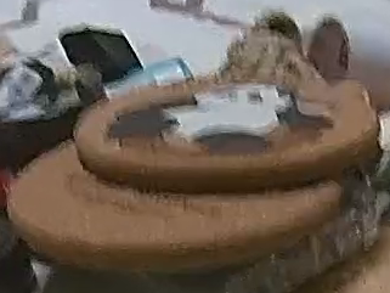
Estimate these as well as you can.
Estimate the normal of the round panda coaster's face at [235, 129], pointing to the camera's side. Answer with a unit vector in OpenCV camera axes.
x=-0.08, y=-0.93, z=-0.35
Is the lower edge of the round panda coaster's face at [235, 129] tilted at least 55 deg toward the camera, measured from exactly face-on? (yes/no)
yes
